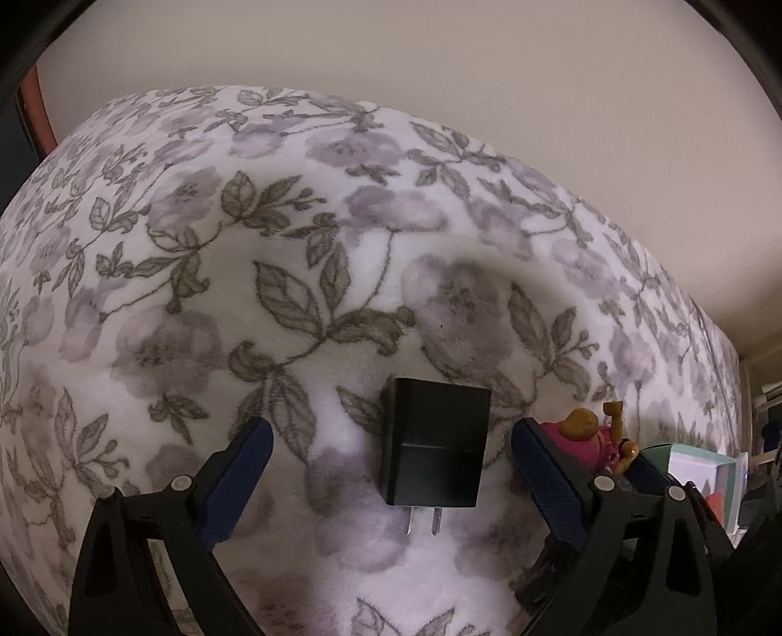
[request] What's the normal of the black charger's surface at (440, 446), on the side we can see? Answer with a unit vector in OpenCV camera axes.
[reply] x=0.13, y=-0.35, z=-0.93
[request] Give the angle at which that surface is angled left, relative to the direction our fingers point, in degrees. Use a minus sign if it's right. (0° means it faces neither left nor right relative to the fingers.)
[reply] -7
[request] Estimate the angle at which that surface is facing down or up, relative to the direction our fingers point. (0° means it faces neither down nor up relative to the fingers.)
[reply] Up by 32 deg.
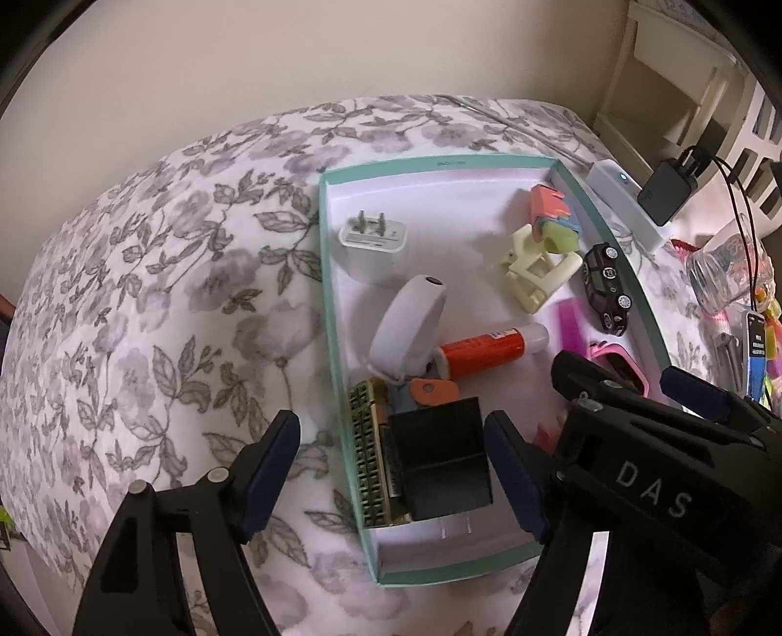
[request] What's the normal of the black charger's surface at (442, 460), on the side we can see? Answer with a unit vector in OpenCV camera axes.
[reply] x=-0.05, y=-0.34, z=-0.94
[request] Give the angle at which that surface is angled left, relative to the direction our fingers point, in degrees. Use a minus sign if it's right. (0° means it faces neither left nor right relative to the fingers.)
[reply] 4
